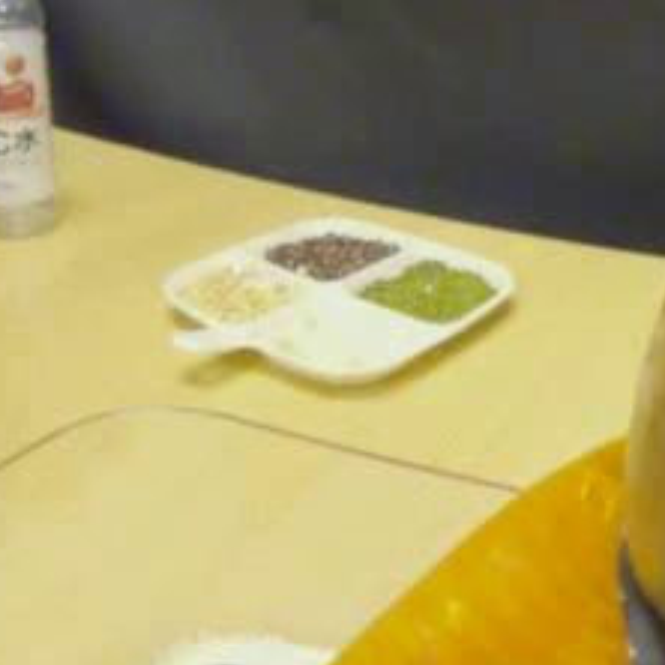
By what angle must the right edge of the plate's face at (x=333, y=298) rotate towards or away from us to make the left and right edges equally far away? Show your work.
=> Normal (right, down, forward): x=-0.05, y=-0.86, z=-0.50
Result: turn it 5 deg away from us
